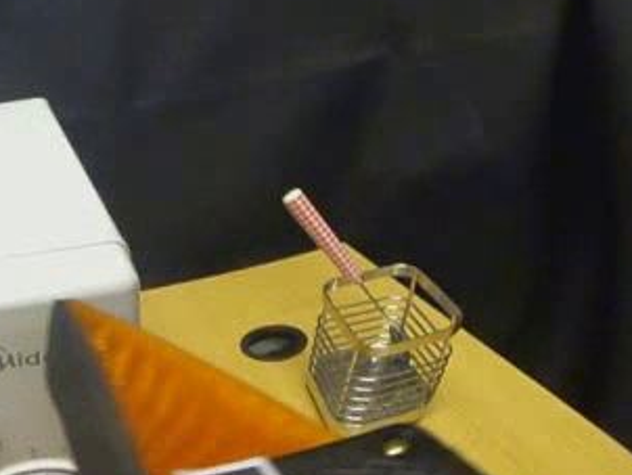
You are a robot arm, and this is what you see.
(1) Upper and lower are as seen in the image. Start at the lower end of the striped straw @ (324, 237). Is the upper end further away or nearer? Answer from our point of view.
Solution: nearer
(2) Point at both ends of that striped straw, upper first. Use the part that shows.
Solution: (286, 194) and (361, 281)
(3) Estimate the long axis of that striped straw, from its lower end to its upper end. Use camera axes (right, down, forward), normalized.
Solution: x=-0.57, y=-0.71, z=-0.41
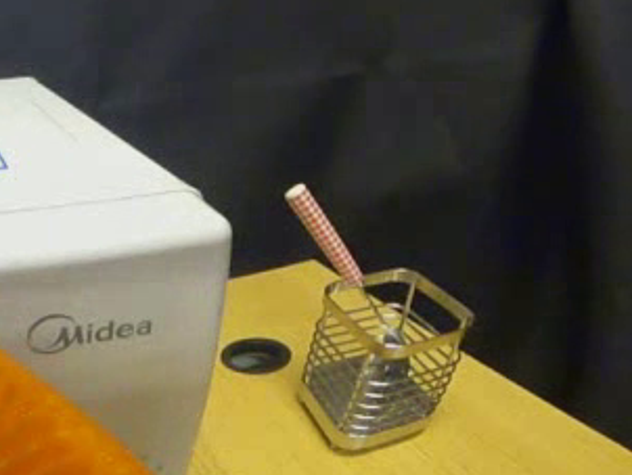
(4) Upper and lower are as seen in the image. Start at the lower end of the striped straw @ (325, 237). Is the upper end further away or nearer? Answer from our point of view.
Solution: nearer
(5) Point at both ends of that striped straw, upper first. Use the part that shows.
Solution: (291, 187) and (357, 287)
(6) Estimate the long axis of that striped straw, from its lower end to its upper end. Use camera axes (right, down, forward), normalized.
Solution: x=-0.47, y=-0.74, z=-0.48
